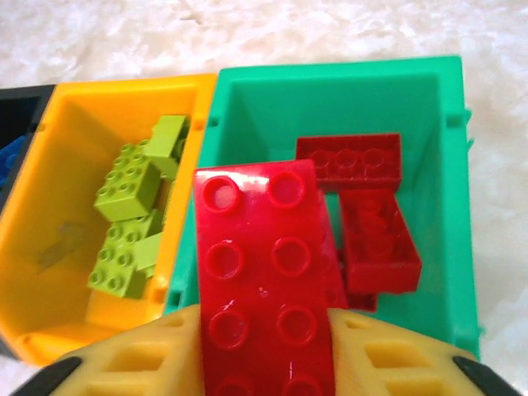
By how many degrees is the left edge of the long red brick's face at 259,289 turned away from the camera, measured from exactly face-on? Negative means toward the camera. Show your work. Normal (right, down, forward): x=-0.04, y=-0.07, z=-1.00
Result: 3
